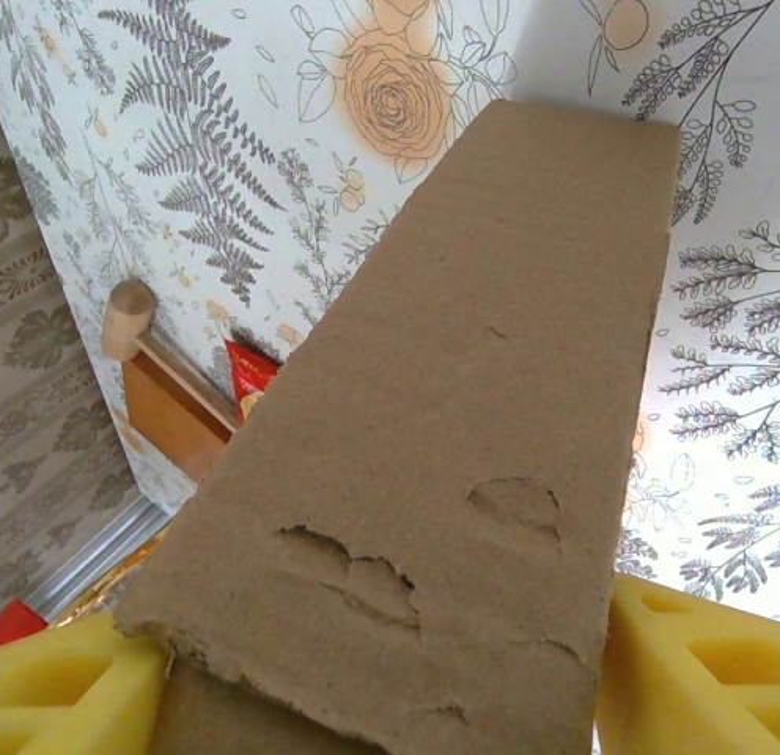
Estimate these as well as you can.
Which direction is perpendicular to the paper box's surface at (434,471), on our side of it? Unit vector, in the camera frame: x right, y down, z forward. (0.01, -0.67, -0.74)
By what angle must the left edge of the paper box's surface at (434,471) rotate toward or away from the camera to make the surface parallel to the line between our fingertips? turn it 2 degrees away from the camera
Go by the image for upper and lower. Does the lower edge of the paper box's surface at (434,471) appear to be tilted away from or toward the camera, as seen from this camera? toward the camera
